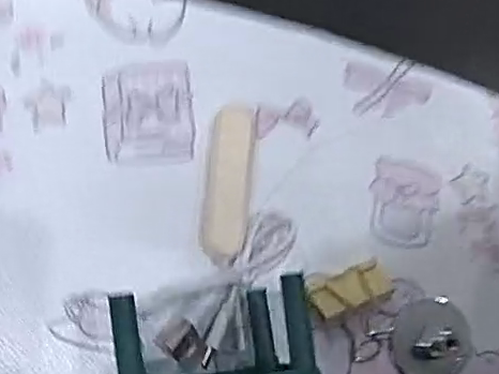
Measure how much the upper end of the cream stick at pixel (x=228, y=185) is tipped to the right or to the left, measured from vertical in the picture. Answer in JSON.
{"direction": "right", "degrees": 6}
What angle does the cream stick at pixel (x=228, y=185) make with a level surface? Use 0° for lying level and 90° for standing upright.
0°
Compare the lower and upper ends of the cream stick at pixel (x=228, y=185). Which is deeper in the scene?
upper
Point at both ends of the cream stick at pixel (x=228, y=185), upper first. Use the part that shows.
(x=237, y=104) and (x=219, y=266)
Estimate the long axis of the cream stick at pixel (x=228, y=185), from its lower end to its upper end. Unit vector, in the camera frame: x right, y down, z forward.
[0.10, -0.96, 0.27]
